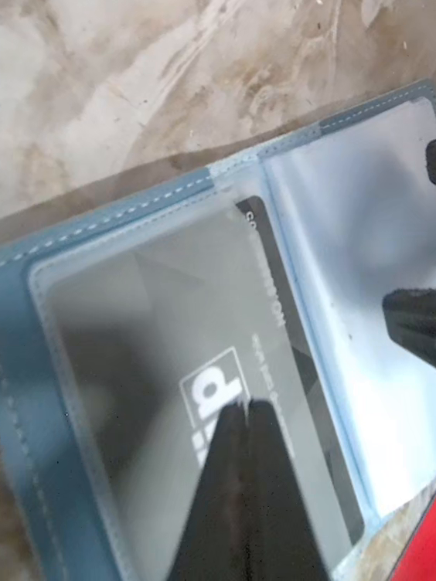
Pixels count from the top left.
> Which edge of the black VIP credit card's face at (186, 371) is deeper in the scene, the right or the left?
right
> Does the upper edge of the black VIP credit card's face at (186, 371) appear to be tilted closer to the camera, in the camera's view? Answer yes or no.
yes
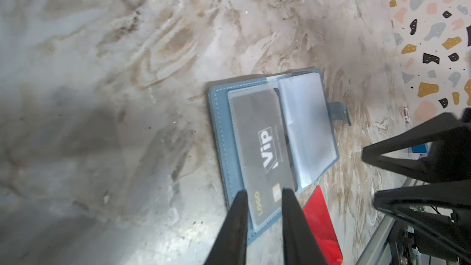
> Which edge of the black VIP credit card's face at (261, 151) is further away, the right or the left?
right
